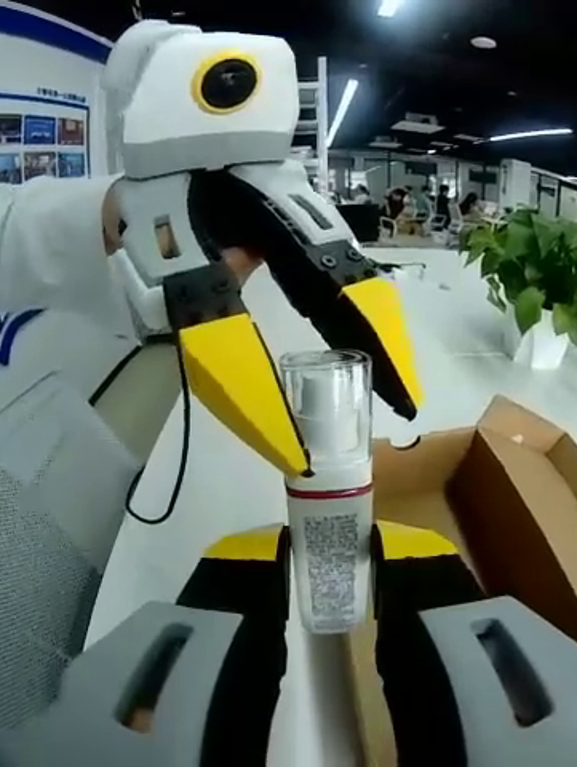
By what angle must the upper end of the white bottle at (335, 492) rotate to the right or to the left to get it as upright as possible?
Turn it left by 1°.
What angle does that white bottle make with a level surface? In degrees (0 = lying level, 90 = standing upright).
63°.
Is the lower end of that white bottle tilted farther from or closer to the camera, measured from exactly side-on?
Farther.
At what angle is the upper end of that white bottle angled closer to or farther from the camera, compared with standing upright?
Farther by 27°.
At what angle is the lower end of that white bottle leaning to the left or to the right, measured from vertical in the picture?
Left by 1°.
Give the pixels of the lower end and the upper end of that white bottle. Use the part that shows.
(332, 632) and (337, 350)
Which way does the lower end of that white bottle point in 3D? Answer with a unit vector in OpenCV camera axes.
[0.00, 0.99, 0.11]
